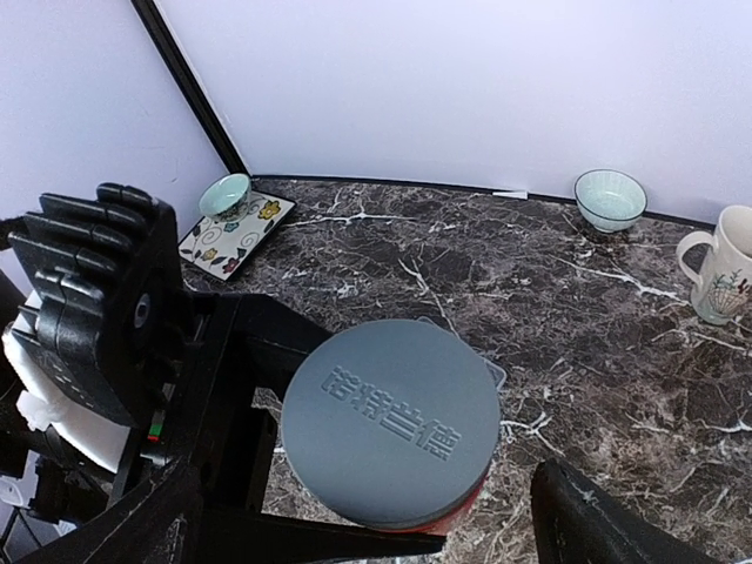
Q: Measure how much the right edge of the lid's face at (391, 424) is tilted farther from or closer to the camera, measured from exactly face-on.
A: 10° closer to the camera.
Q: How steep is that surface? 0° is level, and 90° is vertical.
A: 3°.
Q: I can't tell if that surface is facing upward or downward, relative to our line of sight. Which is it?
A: Upward.
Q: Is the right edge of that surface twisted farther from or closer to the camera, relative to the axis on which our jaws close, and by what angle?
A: 12° closer to the camera.
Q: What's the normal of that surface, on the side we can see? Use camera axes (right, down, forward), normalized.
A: (-0.20, -0.62, -0.76)
